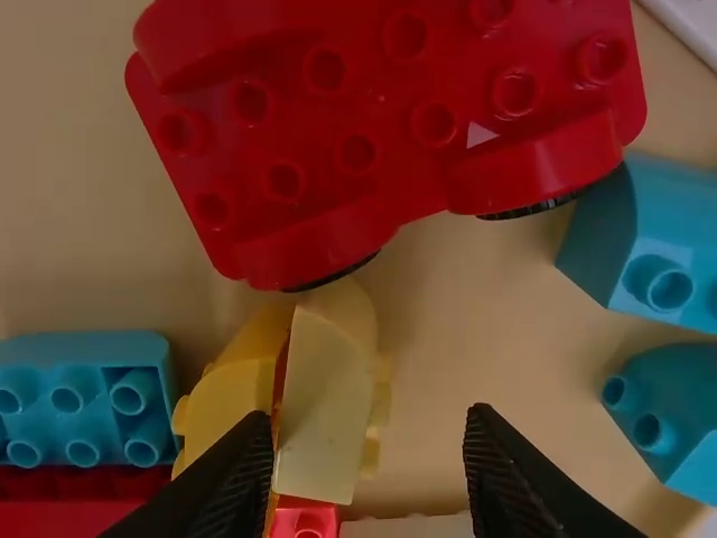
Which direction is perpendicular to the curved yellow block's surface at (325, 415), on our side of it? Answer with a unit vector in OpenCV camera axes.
[-0.07, 0.20, -0.98]
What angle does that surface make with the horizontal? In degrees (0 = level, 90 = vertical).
6 degrees
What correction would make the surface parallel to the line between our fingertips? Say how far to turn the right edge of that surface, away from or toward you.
turn it 3 degrees away from me
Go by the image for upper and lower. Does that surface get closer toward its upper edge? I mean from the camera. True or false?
true
